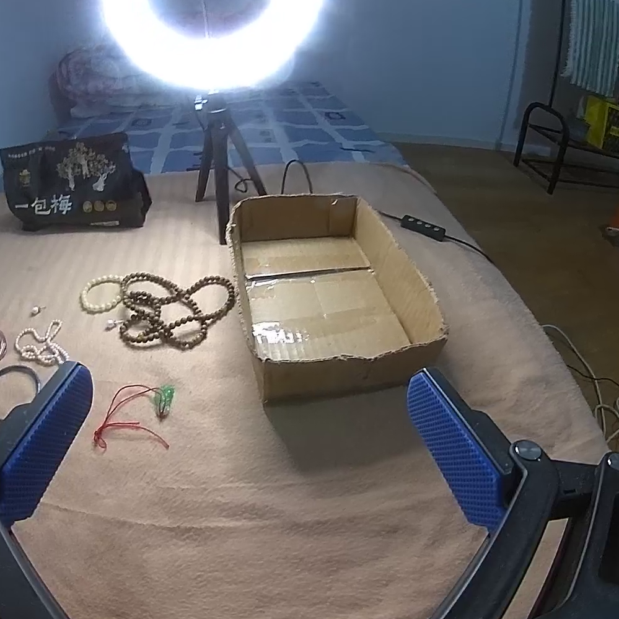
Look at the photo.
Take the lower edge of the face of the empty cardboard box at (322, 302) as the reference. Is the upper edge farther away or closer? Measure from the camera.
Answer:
Farther away
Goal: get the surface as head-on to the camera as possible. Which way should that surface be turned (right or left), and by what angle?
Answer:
Turn it 8 degrees left
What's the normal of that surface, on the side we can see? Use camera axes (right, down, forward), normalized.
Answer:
(0.08, -0.72, -0.69)
